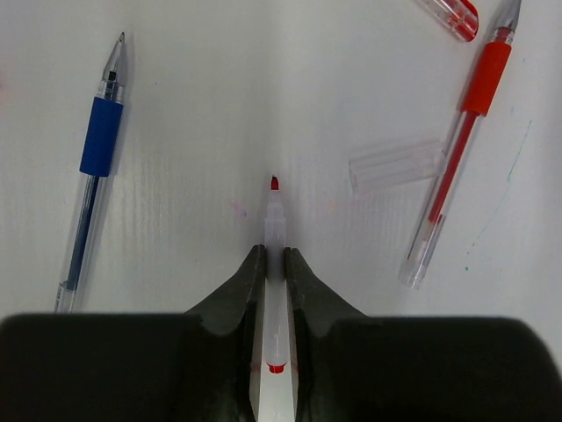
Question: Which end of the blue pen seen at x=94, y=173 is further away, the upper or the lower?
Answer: Lower

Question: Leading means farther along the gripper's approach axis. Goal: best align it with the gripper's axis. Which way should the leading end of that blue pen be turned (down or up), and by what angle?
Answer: Turn it 51 deg down

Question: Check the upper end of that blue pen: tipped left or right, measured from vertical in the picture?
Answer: Right

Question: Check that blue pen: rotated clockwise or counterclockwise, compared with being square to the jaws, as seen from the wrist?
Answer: Clockwise

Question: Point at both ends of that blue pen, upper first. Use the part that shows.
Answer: x=123, y=32 and x=67, y=312

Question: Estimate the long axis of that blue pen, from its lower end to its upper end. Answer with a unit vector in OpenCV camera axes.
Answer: x=0.29, y=-0.94, z=-0.17

